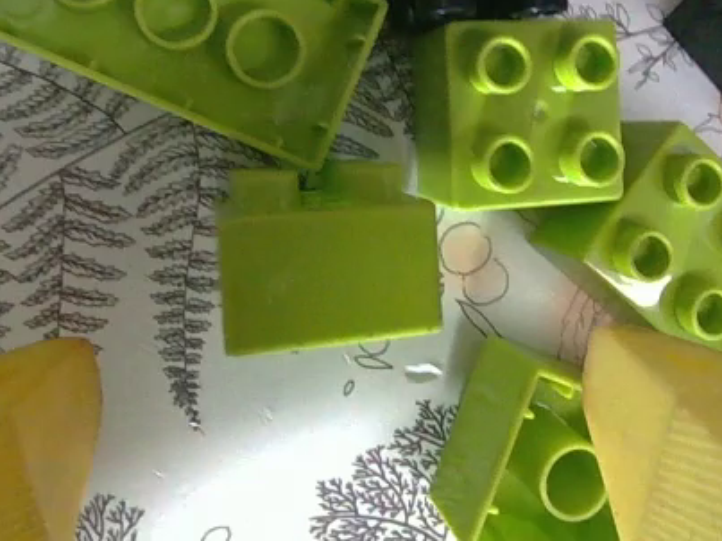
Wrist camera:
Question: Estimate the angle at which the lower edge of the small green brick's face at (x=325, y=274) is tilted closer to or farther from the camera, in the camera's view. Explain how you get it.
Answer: Normal (right, down, forward): (0.22, 0.18, -0.96)
Result: 11° farther

